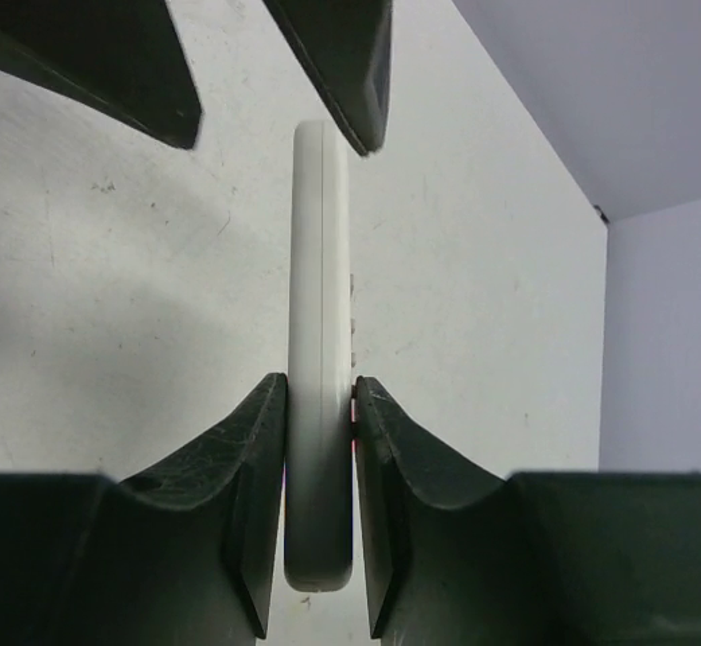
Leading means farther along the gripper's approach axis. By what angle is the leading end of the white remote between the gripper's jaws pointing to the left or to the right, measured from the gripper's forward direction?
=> 1° left
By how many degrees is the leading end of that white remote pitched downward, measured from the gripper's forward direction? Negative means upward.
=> -21
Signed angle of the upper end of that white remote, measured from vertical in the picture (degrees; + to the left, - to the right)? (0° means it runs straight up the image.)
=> 1
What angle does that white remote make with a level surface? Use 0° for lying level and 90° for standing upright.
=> 6°
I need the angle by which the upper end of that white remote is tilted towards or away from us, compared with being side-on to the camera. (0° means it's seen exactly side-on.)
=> 20° away
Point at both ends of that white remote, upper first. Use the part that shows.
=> (315, 121) and (321, 591)
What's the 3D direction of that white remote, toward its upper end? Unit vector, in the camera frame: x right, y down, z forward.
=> x=-0.03, y=-0.94, z=0.33
